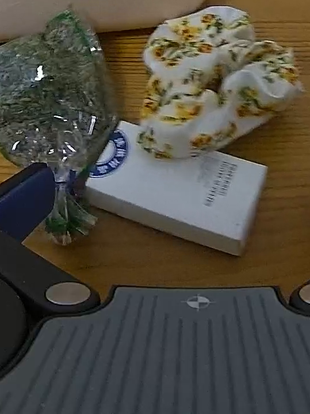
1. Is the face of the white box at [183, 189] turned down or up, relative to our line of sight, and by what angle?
23 degrees up
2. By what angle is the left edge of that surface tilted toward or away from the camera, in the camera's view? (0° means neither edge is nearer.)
7 degrees away
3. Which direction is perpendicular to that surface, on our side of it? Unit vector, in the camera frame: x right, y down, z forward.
[-0.17, -0.34, -0.92]
